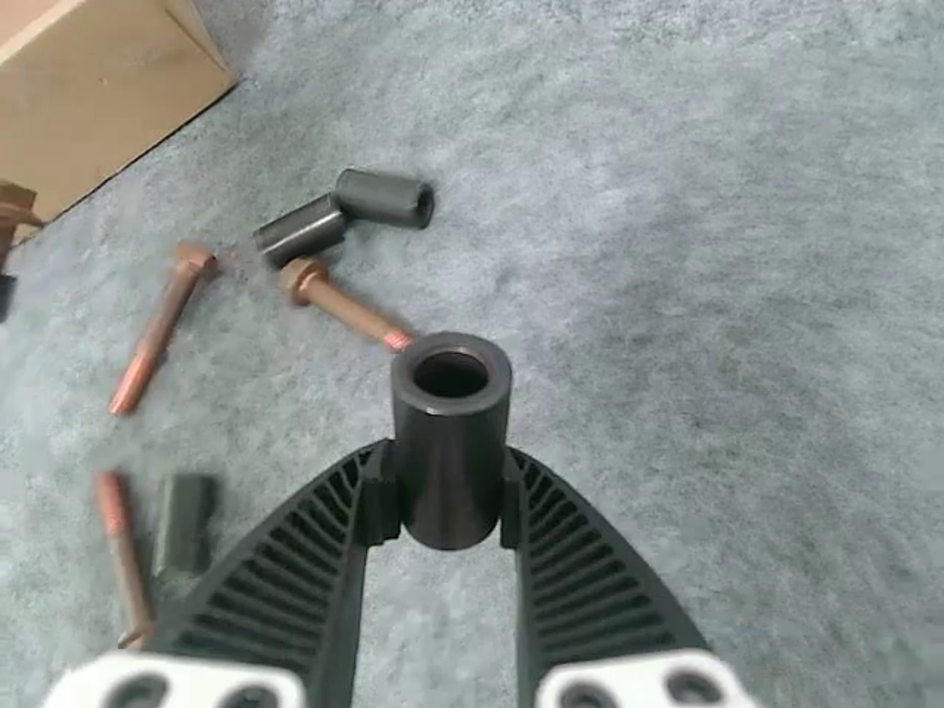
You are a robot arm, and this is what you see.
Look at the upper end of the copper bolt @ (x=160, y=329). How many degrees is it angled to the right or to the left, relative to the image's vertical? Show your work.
Ends: upper (x=198, y=247); lower (x=119, y=416)
Result: 25 deg right.

